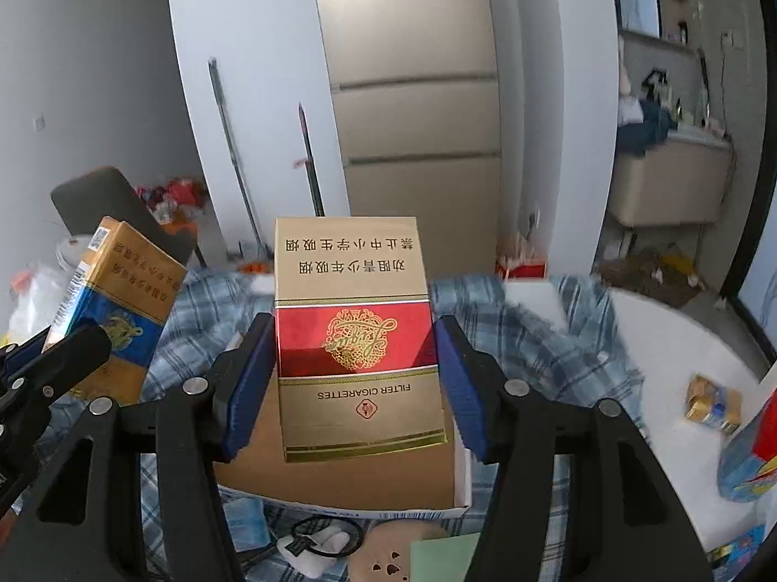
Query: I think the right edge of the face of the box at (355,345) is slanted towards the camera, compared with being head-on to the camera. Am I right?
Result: no
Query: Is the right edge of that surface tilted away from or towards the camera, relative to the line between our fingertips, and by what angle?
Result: away from the camera by 8°
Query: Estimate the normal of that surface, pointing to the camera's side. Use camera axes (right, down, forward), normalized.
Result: x=0.24, y=-0.22, z=-0.95
